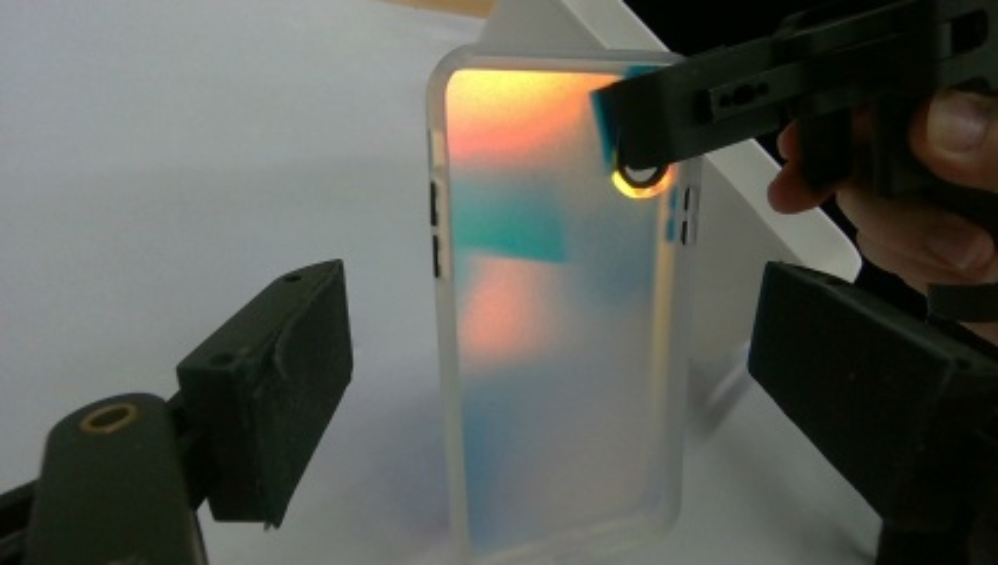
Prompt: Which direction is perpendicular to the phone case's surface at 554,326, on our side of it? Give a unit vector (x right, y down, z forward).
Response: (0.29, 0.20, -0.94)

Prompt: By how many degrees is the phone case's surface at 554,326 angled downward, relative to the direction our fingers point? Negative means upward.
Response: -6

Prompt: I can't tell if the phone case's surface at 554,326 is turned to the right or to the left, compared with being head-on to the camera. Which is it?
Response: Right

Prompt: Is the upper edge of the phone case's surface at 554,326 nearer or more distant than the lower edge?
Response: Nearer

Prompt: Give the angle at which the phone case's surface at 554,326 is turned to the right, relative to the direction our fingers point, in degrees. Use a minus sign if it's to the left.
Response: 17

